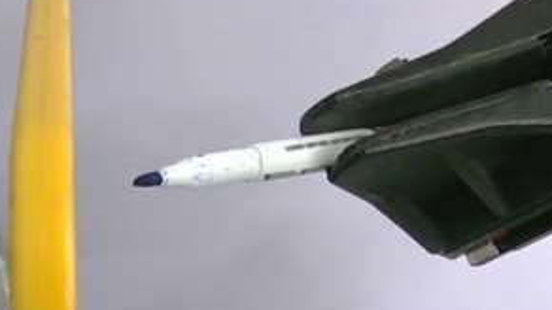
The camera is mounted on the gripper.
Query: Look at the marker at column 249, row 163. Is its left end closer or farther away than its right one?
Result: closer
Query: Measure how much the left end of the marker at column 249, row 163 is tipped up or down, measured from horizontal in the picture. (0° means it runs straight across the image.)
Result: 10° down
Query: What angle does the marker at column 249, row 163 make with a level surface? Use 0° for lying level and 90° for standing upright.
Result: 48°
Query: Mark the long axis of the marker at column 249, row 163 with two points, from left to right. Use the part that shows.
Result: column 133, row 184 and column 374, row 141
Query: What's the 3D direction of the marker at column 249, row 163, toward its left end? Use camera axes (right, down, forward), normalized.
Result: [-0.78, 0.11, -0.61]
